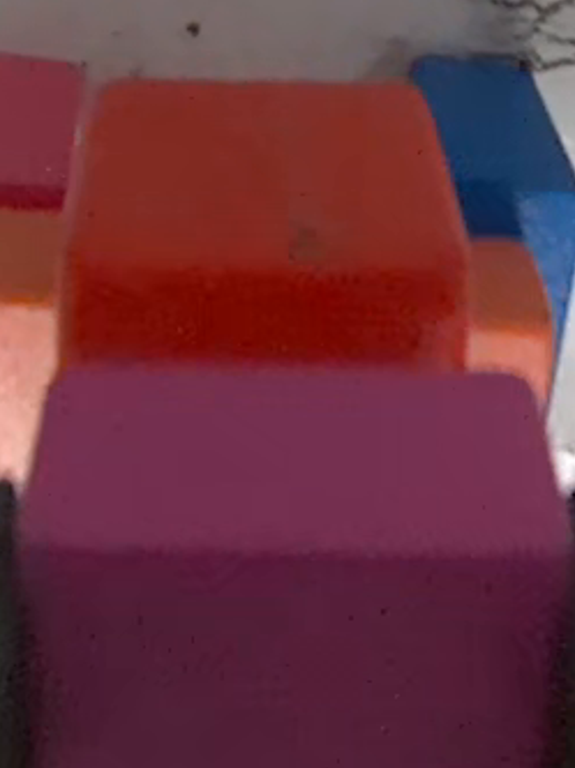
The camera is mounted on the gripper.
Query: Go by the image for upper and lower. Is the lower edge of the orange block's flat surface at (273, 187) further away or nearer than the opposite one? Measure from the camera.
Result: Nearer
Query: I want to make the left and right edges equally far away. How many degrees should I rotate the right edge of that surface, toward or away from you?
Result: Turn it toward me by 1 degree
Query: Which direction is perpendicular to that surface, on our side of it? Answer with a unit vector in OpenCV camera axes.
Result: (0.02, -0.81, -0.59)
